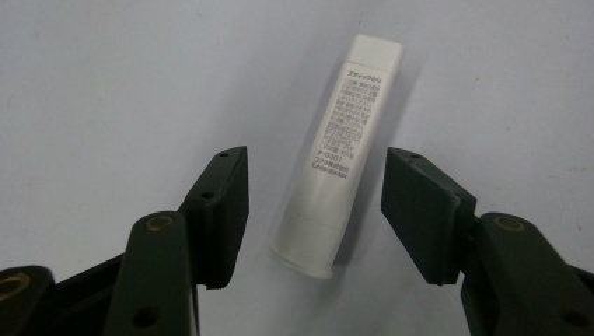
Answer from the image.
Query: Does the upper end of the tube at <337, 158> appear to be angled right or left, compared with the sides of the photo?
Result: right
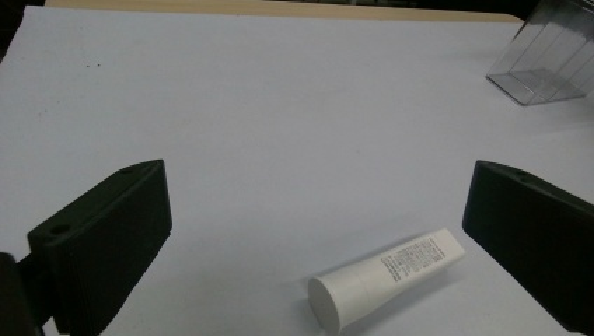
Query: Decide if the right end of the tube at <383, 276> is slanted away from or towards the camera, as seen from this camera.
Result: away from the camera
